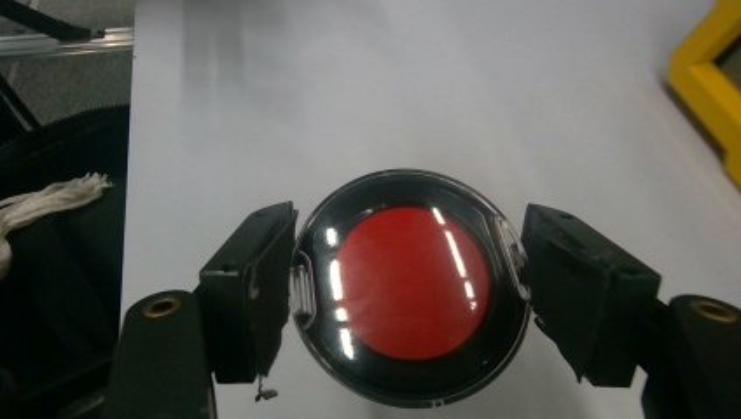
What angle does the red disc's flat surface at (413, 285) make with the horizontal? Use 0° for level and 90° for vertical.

5°.

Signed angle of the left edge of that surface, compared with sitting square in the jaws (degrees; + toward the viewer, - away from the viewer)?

-2

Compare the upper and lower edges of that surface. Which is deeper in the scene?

The upper edge.

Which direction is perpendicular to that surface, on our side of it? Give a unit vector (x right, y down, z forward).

x=-0.03, y=-0.48, z=-0.88

